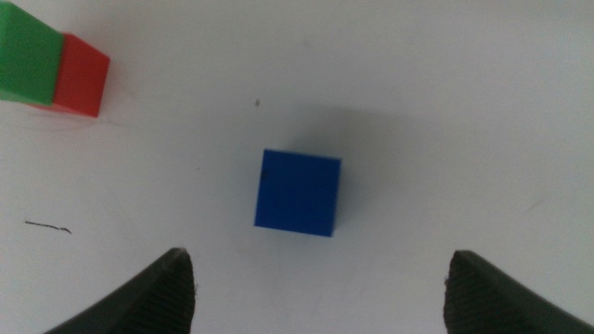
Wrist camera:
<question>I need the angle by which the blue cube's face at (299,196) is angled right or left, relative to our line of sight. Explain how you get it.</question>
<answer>Normal (right, down, forward): (-0.11, -0.07, -0.99)
Result: 6 deg left.</answer>
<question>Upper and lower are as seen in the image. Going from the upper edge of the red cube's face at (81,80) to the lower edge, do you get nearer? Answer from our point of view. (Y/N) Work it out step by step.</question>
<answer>Normal (right, down, forward): (0.97, 0.21, -0.11)
Result: N</answer>
